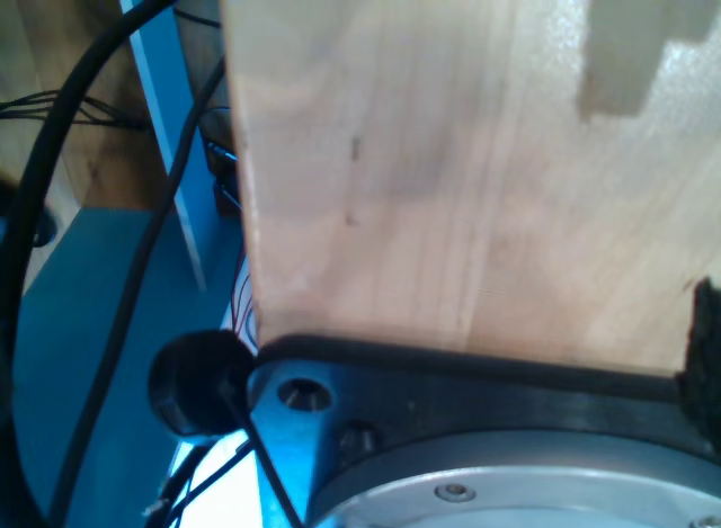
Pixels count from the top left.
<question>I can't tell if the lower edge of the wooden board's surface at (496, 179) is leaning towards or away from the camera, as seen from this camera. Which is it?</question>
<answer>Away.</answer>
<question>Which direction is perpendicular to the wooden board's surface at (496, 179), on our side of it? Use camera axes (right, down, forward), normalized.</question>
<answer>[-0.11, 0.68, -0.72]</answer>
